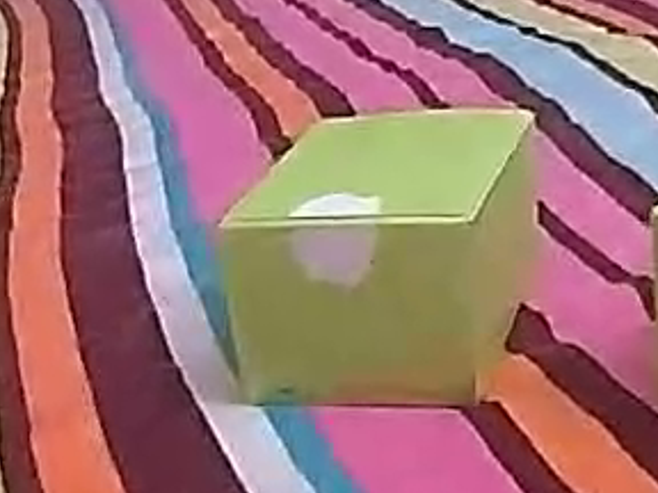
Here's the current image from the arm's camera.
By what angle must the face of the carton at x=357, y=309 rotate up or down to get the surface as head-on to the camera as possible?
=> Turn it 24 degrees up.
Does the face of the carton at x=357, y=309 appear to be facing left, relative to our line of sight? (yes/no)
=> Yes.
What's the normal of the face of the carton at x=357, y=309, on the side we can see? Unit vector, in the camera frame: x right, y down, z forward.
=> x=-0.26, y=0.35, z=-0.90
